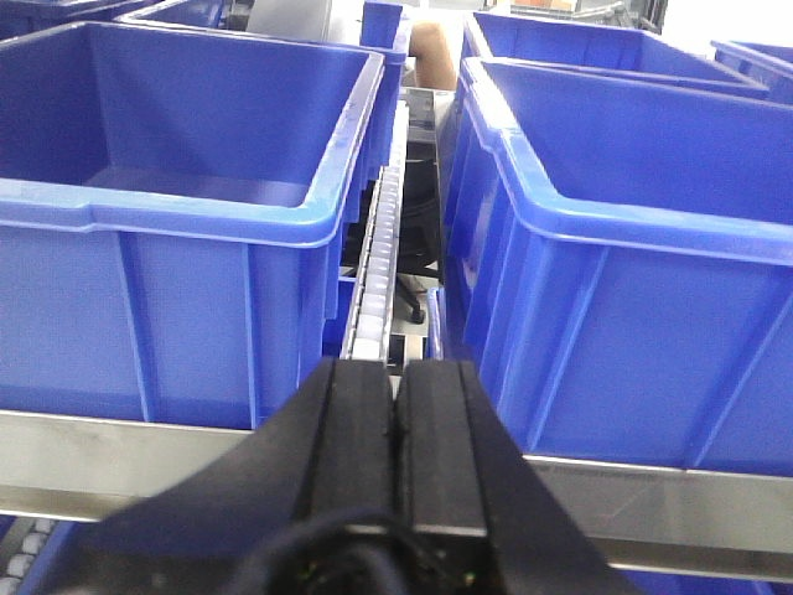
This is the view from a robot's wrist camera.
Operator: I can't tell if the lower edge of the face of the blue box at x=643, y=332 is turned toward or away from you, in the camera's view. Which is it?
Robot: Away from me
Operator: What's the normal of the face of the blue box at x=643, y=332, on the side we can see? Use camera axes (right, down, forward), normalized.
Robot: (-0.04, 0.62, -0.78)
